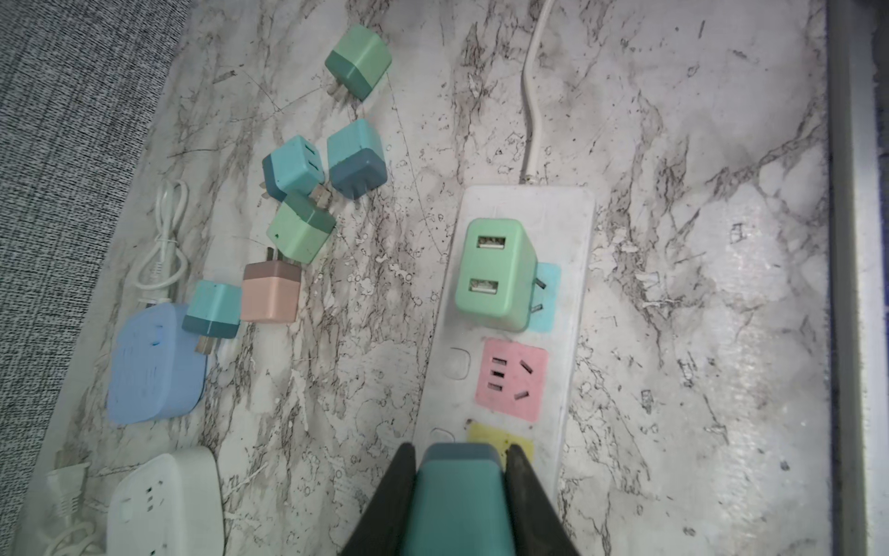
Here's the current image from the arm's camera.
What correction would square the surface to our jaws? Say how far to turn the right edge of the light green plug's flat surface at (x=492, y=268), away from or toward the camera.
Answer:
Turn it away from the camera by 21 degrees.
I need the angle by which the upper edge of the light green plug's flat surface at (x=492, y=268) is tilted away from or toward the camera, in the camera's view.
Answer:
Away from the camera by 15 degrees.
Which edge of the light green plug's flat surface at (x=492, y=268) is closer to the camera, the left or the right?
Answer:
The right edge.
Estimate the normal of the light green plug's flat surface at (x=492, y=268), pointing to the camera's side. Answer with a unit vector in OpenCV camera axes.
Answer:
[-0.39, -0.23, -0.89]
